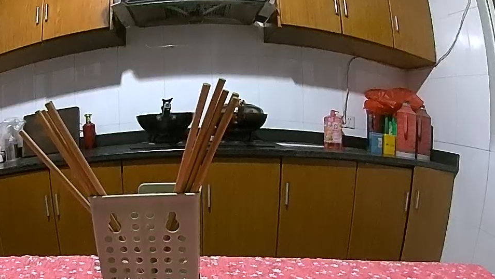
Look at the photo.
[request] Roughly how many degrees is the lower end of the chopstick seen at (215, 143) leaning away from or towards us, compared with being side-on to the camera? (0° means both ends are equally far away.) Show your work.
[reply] Ends: lower (193, 193); upper (237, 93)
Axis, upper to lower (right, down, forward): x=-0.43, y=0.86, z=0.30
Result: 21 deg away
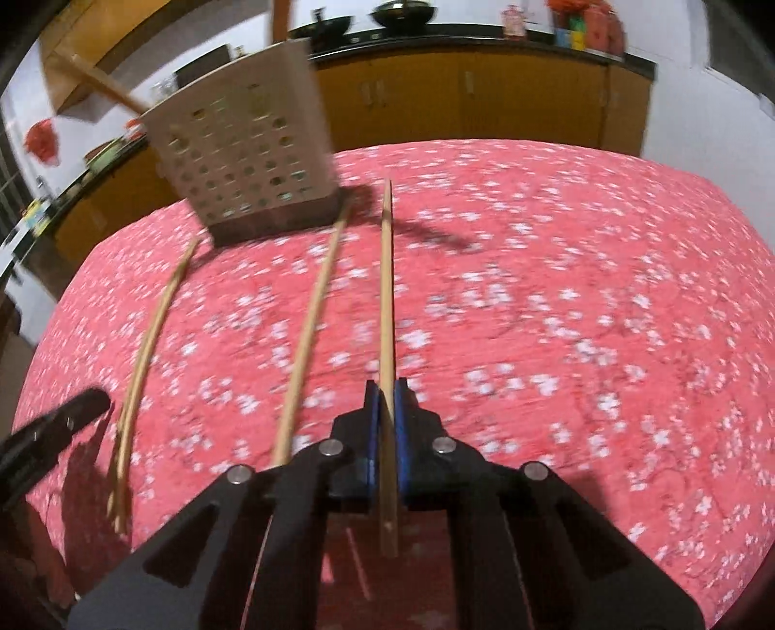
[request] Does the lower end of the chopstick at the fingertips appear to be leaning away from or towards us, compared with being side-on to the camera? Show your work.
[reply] Ends: lower (388, 557); upper (386, 179)
Axis, upper to lower (right, down, forward): x=0.00, y=0.77, z=-0.63
Result: towards
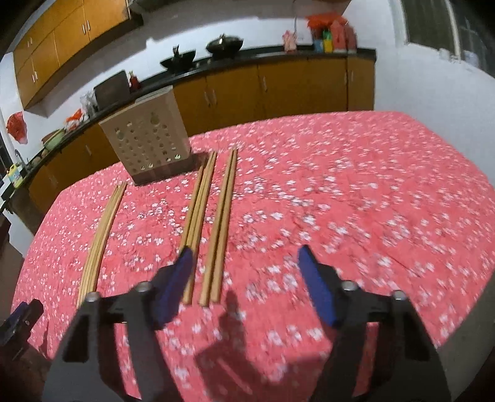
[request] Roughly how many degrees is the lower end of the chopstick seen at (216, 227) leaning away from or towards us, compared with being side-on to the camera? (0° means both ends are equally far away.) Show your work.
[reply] Ends: lower (203, 306); upper (232, 148)
Axis, upper to lower (right, down, forward): x=-0.05, y=0.70, z=-0.71
Result: 44 deg towards
